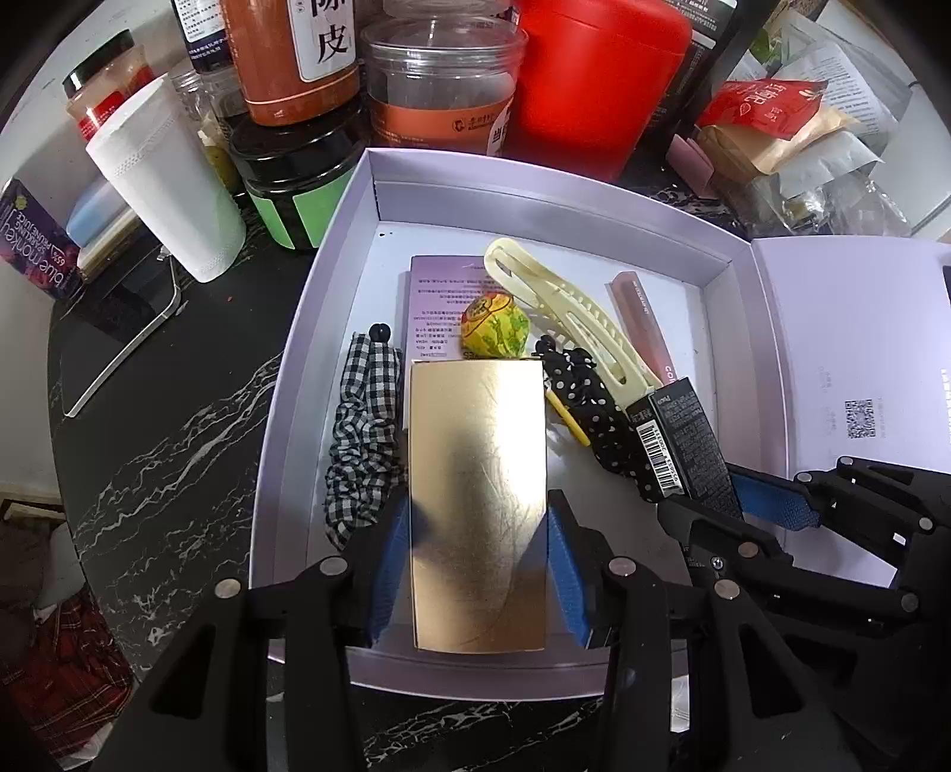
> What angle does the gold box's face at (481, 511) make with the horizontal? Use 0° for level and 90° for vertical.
5 degrees.
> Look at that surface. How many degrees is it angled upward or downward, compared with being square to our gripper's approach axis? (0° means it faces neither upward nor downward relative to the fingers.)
Up by 29 degrees.
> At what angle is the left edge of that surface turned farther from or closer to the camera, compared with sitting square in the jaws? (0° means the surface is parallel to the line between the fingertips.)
Farther by 1 degree.
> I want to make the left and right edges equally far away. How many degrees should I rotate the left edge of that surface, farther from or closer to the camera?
Turn it farther from the camera by 1 degree.
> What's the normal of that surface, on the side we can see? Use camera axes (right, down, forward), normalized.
[0.00, -0.27, -0.96]
